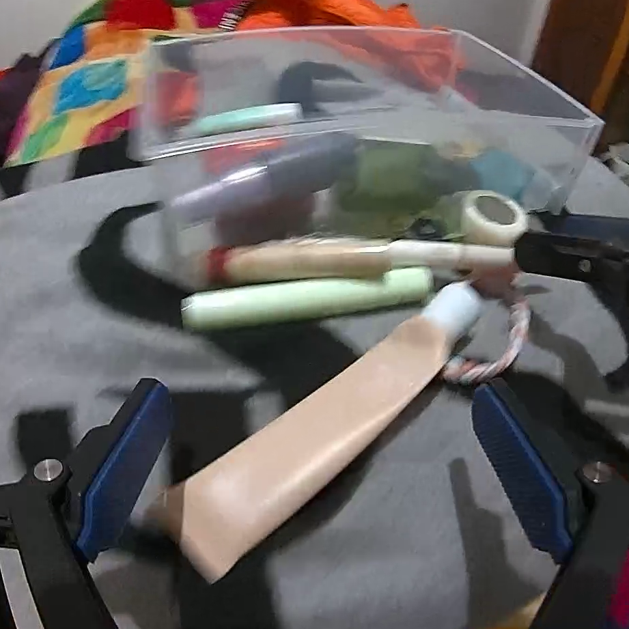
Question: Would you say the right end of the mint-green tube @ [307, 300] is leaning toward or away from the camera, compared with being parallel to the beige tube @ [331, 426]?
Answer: Toward the camera

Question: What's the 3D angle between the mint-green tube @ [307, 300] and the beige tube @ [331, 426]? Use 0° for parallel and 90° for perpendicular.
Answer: 31°

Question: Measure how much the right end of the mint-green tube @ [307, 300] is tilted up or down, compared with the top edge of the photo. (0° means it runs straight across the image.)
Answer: Up by 7°

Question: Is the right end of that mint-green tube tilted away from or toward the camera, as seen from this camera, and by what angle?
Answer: Away from the camera by 8°

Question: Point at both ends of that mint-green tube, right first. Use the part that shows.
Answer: [433, 284] and [182, 315]

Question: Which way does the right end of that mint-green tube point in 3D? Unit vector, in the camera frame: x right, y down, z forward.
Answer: x=0.98, y=-0.13, z=0.14

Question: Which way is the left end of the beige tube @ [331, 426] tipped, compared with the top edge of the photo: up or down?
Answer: Down

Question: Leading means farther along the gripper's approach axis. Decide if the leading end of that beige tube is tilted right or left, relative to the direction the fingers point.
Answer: Right

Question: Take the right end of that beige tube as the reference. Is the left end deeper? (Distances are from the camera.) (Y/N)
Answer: N

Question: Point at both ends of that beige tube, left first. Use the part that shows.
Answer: [175, 543] and [476, 292]

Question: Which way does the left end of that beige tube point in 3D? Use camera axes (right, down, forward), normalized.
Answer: x=-0.74, y=0.52, z=-0.42

